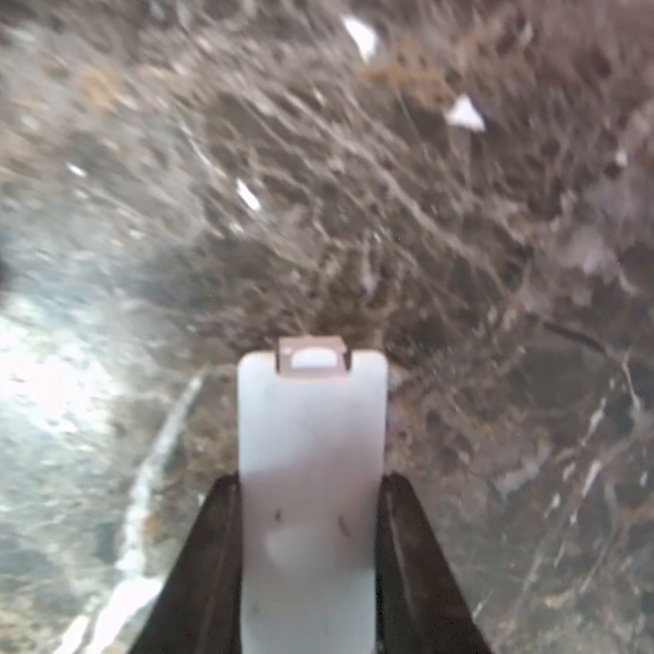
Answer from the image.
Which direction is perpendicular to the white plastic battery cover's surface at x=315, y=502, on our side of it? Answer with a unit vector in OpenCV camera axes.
(0.13, 0.37, -0.92)

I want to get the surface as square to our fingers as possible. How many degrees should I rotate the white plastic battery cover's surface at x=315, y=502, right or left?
turn it left by 5°

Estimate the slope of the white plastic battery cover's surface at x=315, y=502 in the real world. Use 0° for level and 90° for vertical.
7°

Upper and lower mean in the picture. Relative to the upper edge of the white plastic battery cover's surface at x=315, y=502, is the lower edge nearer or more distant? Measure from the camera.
more distant

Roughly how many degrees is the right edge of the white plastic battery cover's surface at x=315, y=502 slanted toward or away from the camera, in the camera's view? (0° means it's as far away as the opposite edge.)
away from the camera by 7°

